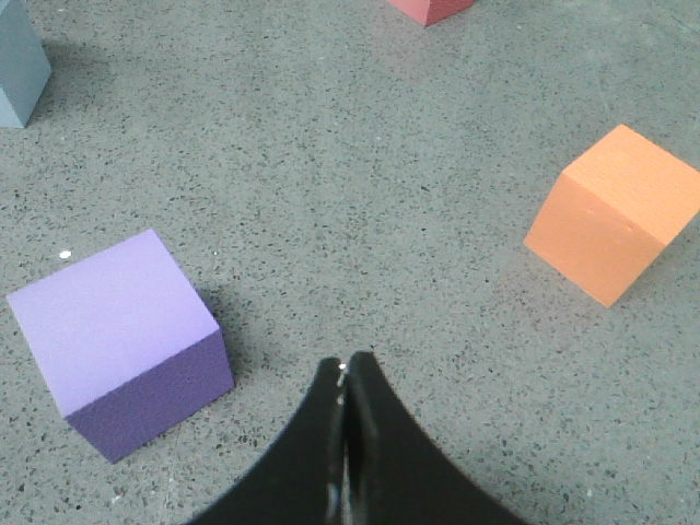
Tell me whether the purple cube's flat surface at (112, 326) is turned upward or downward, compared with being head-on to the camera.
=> up
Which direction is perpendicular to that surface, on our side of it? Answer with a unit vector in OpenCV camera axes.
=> (0.10, -0.56, -0.83)
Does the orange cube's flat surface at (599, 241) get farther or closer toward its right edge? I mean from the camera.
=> closer
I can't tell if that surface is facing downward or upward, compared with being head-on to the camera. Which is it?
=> down
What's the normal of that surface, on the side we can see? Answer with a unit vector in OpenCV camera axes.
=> (-0.74, 0.52, -0.43)
